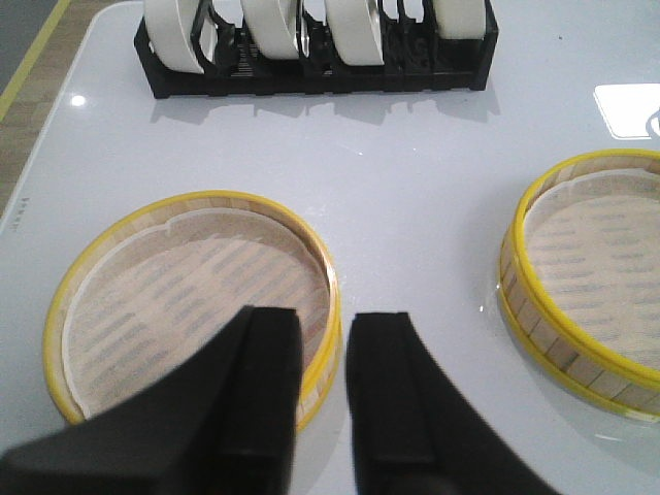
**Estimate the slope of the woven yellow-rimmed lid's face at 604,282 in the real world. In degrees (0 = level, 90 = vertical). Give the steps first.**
Normal (right, down, forward): [-0.06, -0.56, -0.83]
Up: [-0.04, -0.56, -0.83]
Result: 1°.

